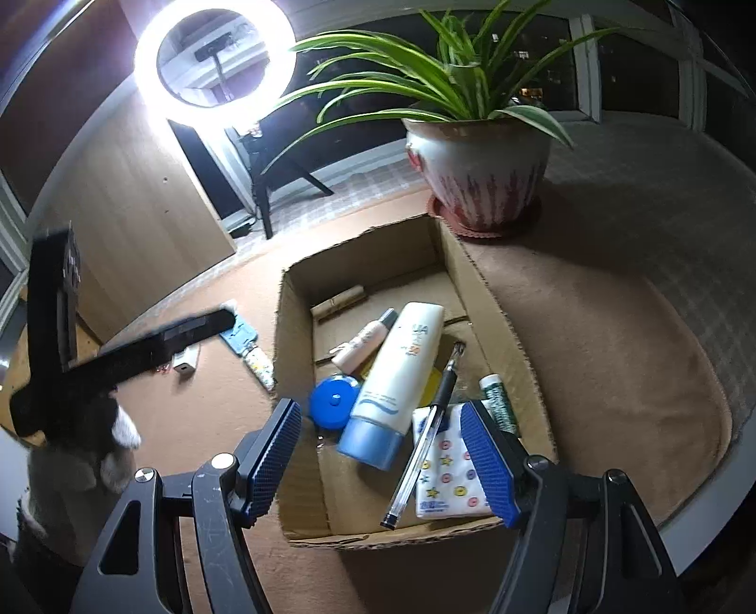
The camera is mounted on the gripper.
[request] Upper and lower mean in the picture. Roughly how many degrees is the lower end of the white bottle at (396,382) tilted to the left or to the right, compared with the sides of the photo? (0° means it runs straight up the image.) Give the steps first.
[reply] Ends: lower (360,461); upper (430,301)
Result: 24 degrees to the left.
